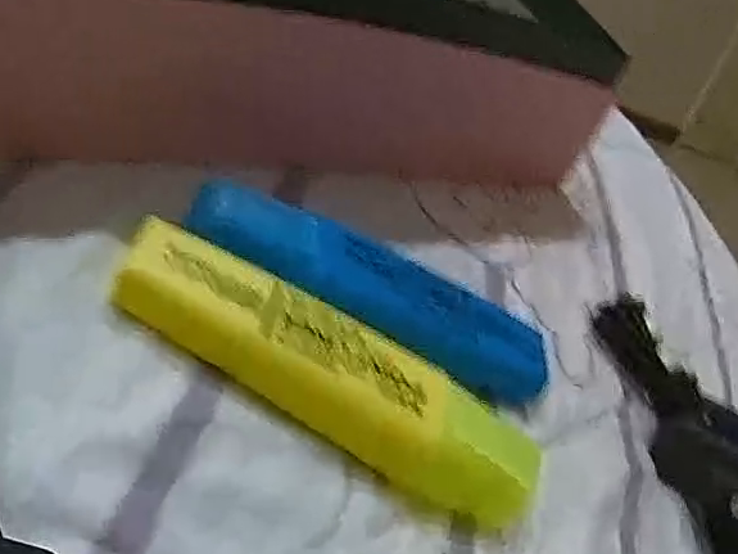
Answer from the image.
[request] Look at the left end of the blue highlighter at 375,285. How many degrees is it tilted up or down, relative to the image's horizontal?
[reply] 30 deg up
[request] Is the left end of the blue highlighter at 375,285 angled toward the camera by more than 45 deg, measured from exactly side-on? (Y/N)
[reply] N
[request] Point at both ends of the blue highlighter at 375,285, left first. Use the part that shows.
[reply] 195,190 and 546,389
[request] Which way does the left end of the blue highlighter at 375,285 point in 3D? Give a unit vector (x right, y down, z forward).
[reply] [-0.83, -0.42, -0.36]
